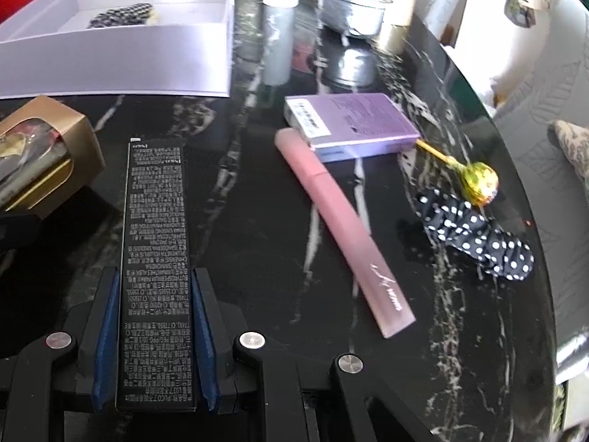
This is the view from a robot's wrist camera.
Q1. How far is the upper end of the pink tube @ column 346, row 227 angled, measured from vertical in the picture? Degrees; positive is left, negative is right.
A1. 30

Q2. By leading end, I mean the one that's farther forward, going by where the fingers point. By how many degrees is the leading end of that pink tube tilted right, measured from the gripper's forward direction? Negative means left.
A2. -16

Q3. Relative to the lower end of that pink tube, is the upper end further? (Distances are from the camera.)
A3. Yep.

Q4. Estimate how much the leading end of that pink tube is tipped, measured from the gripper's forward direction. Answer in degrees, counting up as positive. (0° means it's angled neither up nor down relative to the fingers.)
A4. 35

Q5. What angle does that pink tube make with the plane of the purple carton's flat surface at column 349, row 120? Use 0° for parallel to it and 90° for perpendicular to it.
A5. 0 degrees.

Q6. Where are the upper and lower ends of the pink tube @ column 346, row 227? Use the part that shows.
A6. column 280, row 129 and column 399, row 331

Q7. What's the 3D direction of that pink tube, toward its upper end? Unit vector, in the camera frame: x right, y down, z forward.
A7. [-0.45, -0.79, 0.41]

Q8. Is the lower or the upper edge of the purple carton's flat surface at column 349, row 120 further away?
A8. Upper.

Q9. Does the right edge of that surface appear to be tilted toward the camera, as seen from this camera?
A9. Nope.

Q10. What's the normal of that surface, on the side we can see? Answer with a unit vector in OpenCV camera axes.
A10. [0.22, -0.55, -0.81]

